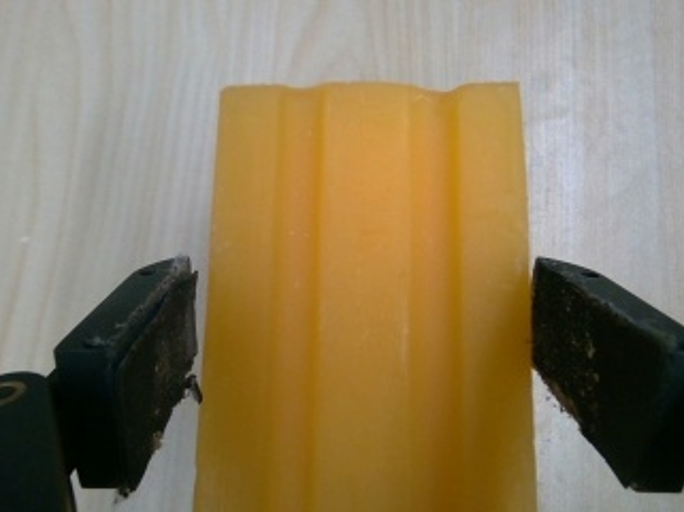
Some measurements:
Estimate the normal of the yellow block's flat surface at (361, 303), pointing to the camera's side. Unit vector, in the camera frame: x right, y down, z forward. x=-0.01, y=-0.15, z=-0.99
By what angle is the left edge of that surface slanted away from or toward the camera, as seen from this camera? toward the camera by 2°
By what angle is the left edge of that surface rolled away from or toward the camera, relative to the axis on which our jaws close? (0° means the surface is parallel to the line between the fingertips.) away from the camera by 3°
